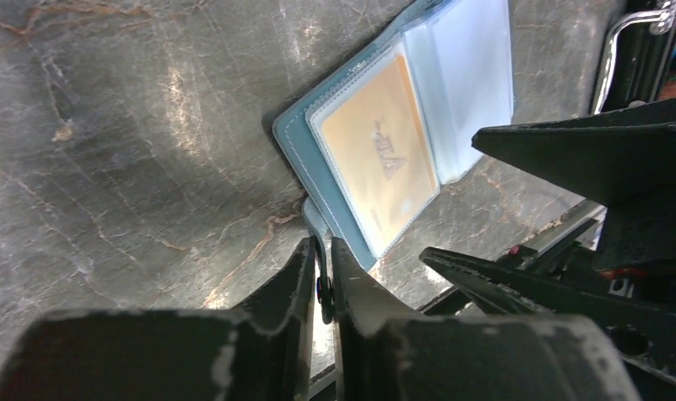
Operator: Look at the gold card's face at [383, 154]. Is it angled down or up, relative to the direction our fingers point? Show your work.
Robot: Normal (right, down, forward): x=0.63, y=0.32, z=-0.71
Fingers: x=-0.02, y=-0.77, z=0.64
Result: up
